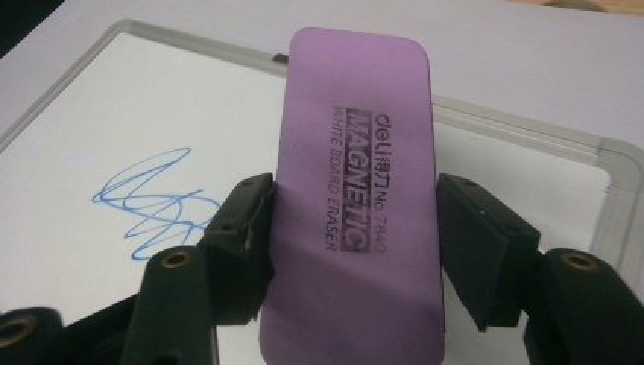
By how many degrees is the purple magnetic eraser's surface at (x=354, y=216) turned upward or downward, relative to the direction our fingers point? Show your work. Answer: Normal (right, down, forward): x=0.00, y=-0.27, z=-0.96
Fingers: x=-0.01, y=-0.31, z=0.95
Result: upward by 34°
